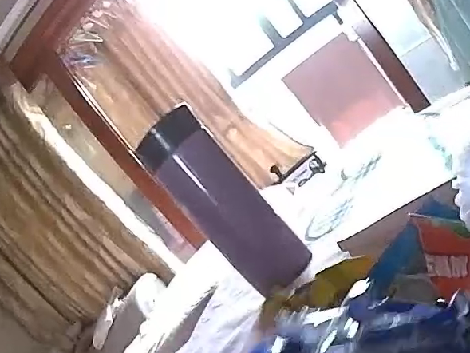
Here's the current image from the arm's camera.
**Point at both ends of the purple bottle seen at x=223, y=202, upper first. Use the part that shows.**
x=158, y=119 and x=293, y=283

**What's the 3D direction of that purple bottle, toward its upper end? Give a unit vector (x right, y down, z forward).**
(-0.66, -0.75, 0.03)

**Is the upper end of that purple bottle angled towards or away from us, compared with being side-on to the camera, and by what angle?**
0 degrees

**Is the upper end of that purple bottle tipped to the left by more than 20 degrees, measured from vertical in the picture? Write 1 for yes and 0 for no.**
1

